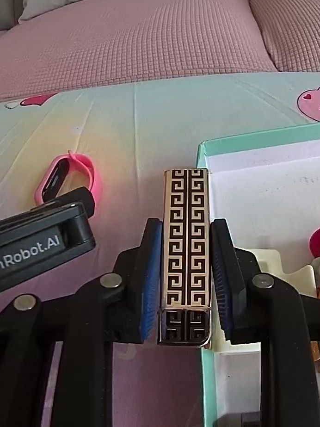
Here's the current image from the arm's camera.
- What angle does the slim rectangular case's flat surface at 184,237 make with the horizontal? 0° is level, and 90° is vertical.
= 7 deg
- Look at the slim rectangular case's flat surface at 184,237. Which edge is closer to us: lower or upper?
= the lower edge
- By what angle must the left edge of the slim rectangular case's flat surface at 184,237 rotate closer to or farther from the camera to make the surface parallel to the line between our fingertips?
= turn it closer to the camera by 4 deg
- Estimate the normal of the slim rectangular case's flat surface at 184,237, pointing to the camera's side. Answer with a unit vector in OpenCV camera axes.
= (-0.13, -0.45, -0.88)
